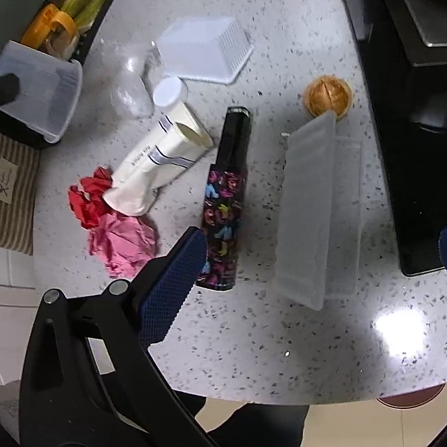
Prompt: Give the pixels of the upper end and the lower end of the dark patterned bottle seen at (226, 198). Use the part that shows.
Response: (240, 106) and (219, 291)

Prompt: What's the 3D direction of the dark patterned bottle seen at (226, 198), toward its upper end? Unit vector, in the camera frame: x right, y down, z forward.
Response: x=0.11, y=-0.99, z=0.10

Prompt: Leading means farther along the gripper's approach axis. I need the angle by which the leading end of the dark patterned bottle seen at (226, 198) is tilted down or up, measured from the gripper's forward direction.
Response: 53° up.

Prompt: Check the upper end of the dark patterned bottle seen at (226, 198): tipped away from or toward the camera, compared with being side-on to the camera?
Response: Away from the camera.

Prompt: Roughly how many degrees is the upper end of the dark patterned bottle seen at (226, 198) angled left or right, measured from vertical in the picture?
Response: 6° right.

